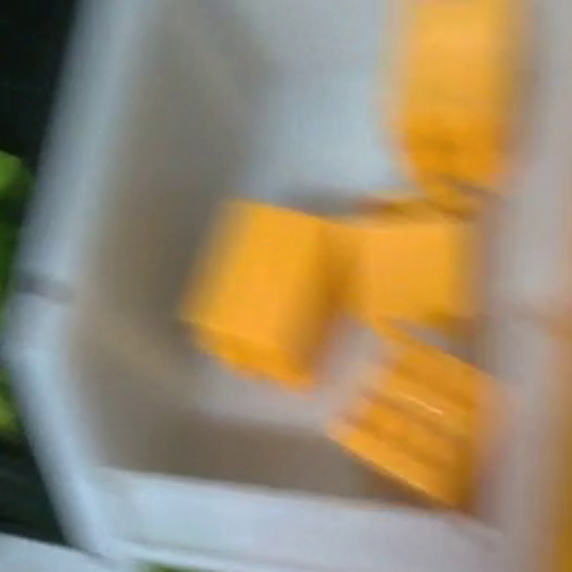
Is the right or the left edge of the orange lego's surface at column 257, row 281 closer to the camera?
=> Right
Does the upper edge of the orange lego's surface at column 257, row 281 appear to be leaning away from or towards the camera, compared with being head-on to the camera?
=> Away
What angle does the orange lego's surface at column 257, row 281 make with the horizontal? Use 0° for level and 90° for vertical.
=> 2 deg
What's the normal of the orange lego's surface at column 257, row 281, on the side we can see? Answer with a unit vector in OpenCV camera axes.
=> (-0.27, -0.41, -0.87)
